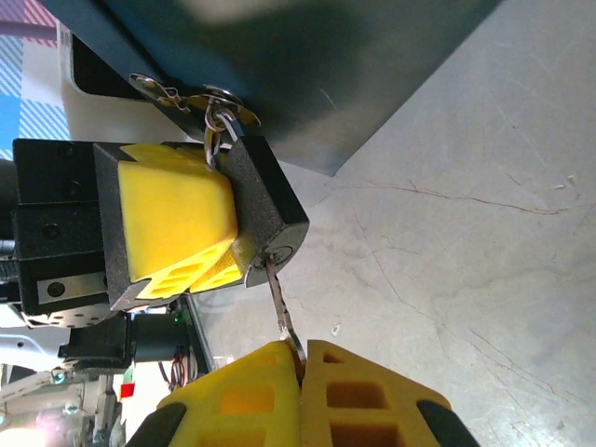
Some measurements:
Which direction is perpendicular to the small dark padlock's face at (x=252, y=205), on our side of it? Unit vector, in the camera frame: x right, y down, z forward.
x=-0.77, y=0.11, z=-0.63
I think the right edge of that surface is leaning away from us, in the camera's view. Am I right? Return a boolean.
False
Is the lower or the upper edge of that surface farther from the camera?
The lower edge
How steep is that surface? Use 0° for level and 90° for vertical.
15°
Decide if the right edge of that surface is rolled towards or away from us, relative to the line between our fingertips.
Towards us
